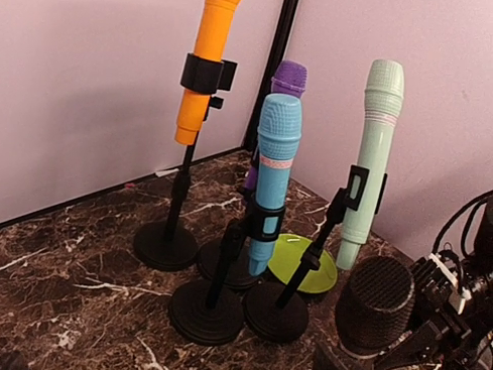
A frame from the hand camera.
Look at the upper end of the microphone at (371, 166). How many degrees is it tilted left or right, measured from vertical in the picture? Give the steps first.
Ends: upper (387, 59); lower (344, 269)
Result: 12° right
